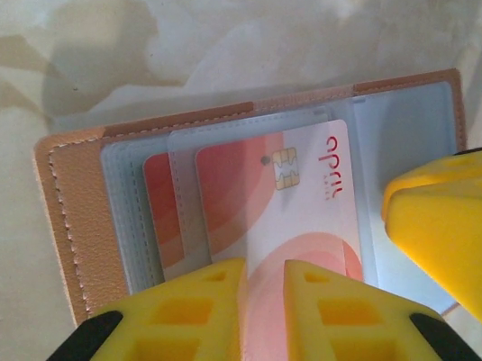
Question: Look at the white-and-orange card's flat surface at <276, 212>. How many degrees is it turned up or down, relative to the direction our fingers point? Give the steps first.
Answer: Normal (right, down, forward): (0.49, 0.12, -0.87)
Fingers: (0.06, -0.52, 0.85)
Result: 24 degrees up

